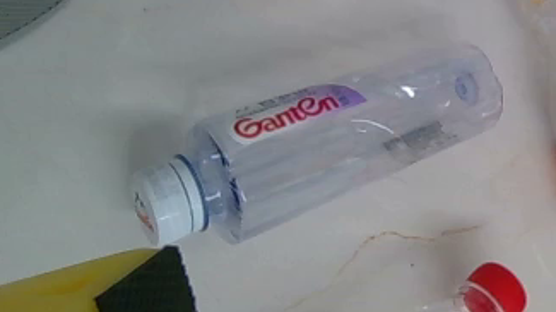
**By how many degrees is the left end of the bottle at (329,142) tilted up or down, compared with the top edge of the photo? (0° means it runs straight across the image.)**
down by 22°

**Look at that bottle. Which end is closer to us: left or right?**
the left end

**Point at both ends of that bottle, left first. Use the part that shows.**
(138,218) and (495,76)

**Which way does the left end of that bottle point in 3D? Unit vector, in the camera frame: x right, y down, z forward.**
(-0.87, 0.33, -0.37)

